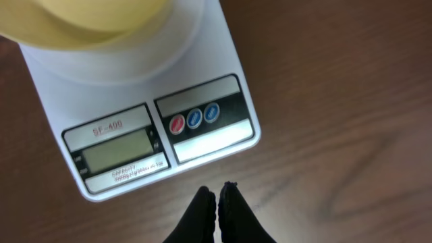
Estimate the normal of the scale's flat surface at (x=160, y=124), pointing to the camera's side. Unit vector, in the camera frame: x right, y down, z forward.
(0.11, 0.12, -0.99)
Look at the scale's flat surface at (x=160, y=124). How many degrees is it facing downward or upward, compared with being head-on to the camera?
Down by 8°
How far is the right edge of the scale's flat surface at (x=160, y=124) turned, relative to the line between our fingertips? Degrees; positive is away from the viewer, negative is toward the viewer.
7
